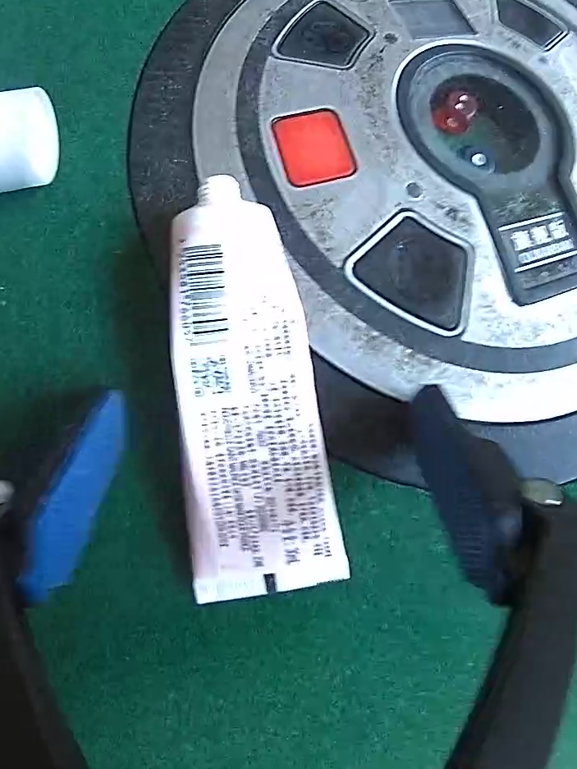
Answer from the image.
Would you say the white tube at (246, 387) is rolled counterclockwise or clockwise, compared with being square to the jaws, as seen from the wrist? CCW
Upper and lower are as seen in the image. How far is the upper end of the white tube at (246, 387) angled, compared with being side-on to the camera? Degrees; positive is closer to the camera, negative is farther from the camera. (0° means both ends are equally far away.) 1
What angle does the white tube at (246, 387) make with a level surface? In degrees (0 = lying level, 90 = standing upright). 7 deg
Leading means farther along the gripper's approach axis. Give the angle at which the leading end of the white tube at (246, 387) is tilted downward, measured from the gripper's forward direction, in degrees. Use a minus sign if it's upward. -61
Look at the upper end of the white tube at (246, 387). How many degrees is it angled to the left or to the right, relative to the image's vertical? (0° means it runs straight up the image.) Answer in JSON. {"direction": "left", "degrees": 8}
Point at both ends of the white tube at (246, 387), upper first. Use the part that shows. (220, 175) and (276, 596)
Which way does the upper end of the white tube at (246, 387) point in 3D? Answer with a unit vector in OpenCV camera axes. (-0.14, -0.99, -0.02)
